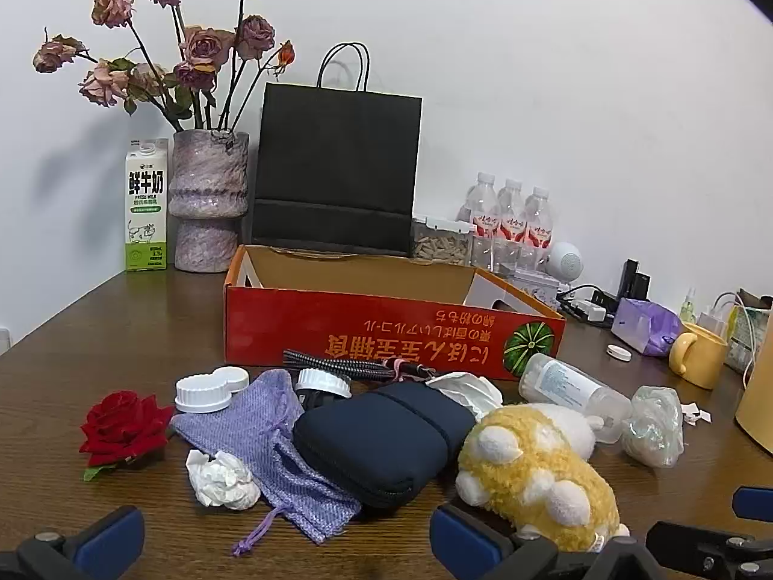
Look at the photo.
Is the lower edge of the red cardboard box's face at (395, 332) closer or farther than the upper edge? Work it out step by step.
Normal (right, down, forward): [0.25, 0.29, -0.92]
Result: Farther
